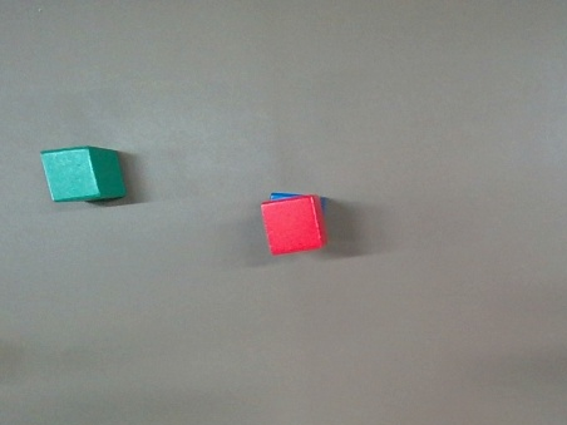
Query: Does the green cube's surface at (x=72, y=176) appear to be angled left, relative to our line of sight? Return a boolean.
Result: True
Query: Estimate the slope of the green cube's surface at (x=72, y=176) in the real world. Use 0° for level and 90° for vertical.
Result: 1 degree
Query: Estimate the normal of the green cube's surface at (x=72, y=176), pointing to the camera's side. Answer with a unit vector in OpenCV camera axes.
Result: x=-0.23, y=0.02, z=-0.97
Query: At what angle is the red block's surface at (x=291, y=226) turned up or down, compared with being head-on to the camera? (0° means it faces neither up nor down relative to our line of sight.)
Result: 6 degrees down
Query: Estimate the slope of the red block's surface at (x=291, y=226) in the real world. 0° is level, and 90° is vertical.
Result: 4 degrees
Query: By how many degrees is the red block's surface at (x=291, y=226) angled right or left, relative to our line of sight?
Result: 12 degrees left
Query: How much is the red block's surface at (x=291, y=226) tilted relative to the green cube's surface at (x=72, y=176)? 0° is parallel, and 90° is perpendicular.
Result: 4 degrees
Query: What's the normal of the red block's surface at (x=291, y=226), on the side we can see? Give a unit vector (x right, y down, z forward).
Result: x=-0.23, y=0.08, z=-0.97
